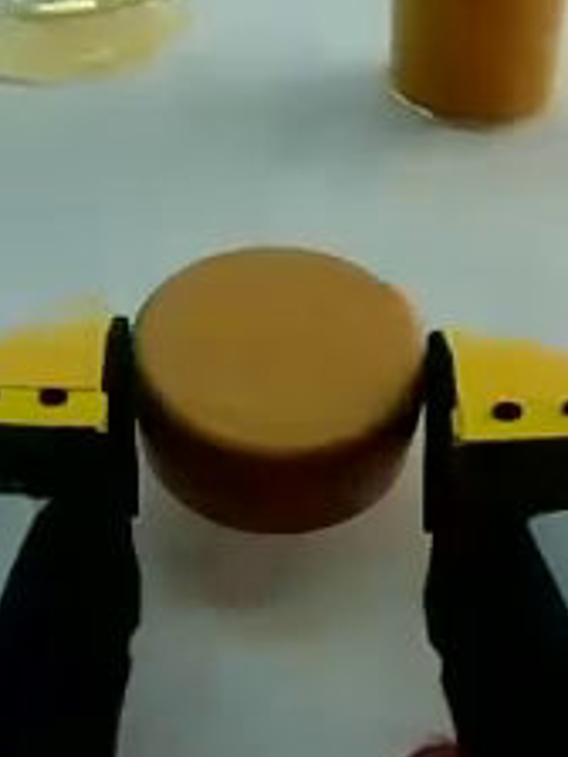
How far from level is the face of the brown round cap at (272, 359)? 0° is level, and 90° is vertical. 7°
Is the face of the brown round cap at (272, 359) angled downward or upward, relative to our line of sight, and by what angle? 35° up
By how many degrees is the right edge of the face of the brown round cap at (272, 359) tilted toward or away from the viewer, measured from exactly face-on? 2° away
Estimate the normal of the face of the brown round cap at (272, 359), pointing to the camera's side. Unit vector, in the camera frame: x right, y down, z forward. x=0.03, y=-0.55, z=-0.83
